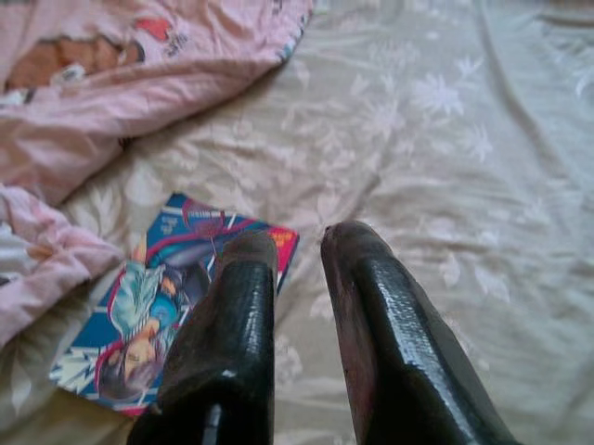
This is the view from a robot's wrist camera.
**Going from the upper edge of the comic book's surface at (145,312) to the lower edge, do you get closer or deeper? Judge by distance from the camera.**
closer

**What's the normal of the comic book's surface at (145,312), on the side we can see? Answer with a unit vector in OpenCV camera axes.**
[0.09, -0.56, -0.83]

